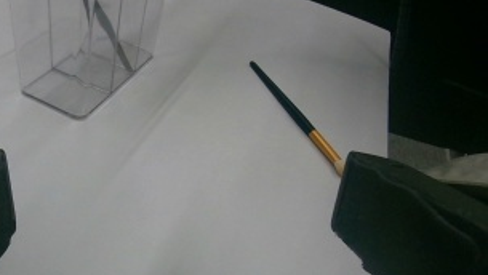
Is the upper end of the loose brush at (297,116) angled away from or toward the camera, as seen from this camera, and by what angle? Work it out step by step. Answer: Ends: upper (251,62); lower (345,172)
Axis, lower to upper (right, down, forward): x=-0.44, y=-0.67, z=0.60
Result: away from the camera by 36°
